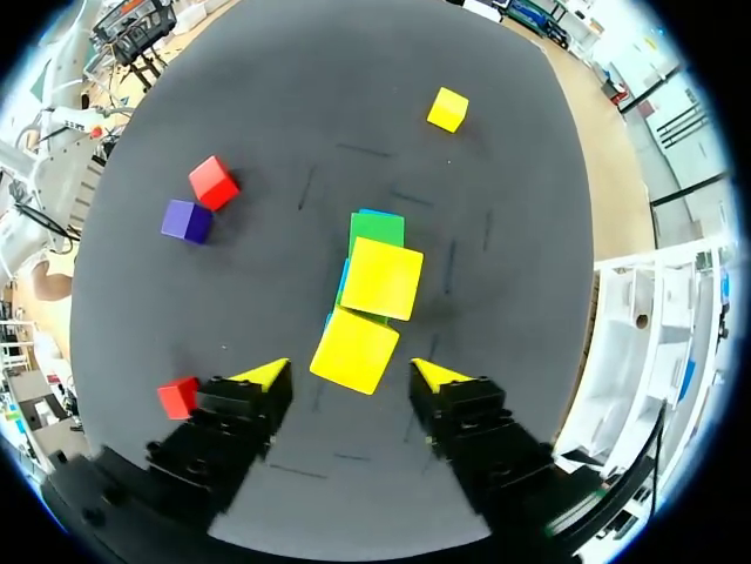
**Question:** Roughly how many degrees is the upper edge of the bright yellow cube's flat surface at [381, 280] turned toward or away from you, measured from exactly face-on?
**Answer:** Away from me by 3°

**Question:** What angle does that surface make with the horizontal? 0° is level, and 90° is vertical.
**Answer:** 1°

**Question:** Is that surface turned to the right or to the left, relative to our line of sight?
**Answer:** To the right

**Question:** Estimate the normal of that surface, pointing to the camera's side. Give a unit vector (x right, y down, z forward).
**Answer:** [0.12, -0.04, -0.99]

